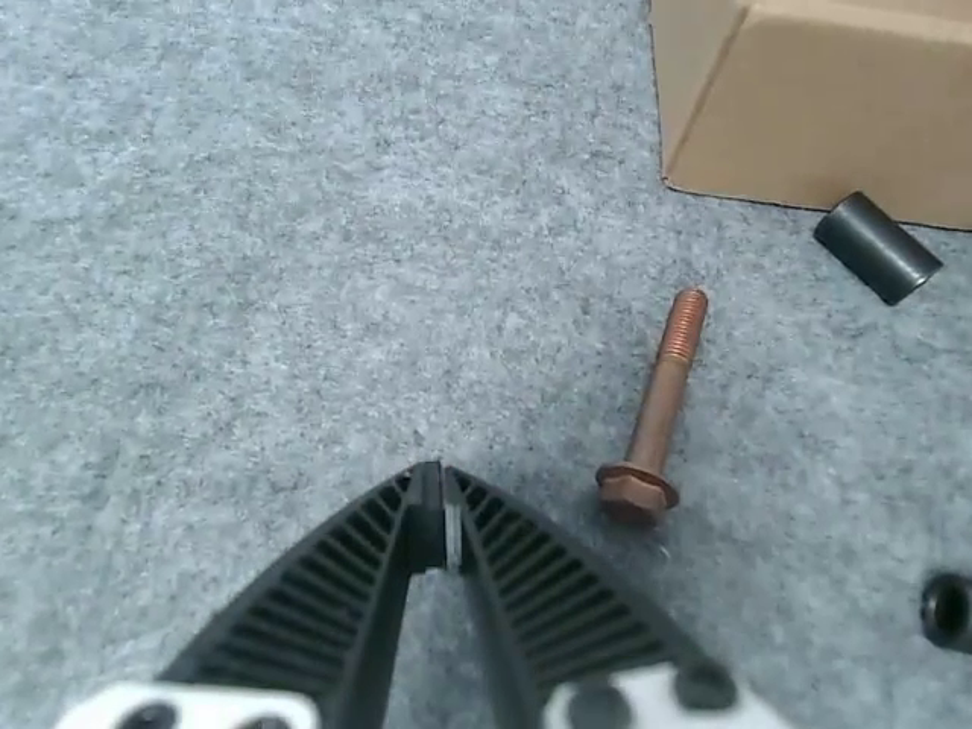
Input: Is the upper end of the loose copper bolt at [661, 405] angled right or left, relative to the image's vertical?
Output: right
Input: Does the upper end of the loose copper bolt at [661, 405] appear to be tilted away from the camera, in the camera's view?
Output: yes
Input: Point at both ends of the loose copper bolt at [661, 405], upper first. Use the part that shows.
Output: [696, 288] and [627, 521]
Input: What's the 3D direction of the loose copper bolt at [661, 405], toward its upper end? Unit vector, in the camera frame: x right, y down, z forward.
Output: (0.37, -0.75, 0.55)
